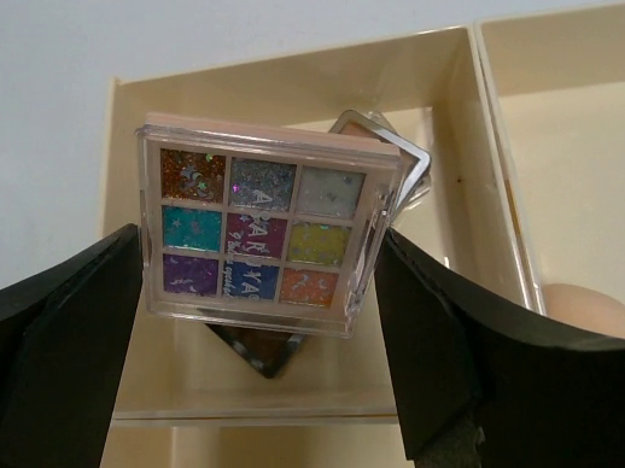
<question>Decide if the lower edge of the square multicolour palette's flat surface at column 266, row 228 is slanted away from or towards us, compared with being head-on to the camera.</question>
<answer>away</answer>
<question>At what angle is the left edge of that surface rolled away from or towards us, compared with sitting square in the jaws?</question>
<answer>2 degrees away</answer>
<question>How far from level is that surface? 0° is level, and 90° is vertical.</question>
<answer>52 degrees</answer>
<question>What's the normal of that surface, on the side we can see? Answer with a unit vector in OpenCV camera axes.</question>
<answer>(0.01, 0.61, -0.79)</answer>
